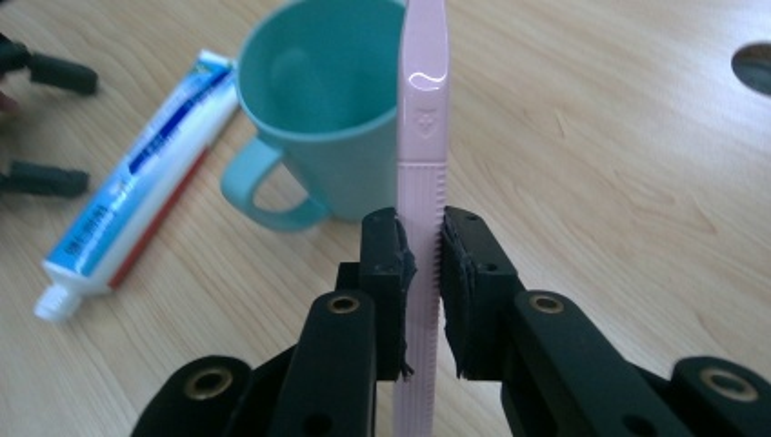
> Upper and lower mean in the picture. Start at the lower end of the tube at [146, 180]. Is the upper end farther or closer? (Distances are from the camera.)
Farther.
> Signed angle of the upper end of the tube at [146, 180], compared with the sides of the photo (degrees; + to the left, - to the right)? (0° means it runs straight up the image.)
-35
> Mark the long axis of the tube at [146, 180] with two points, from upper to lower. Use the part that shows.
[230, 61] and [49, 320]
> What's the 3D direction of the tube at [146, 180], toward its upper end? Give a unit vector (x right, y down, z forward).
[0.31, -0.85, 0.42]
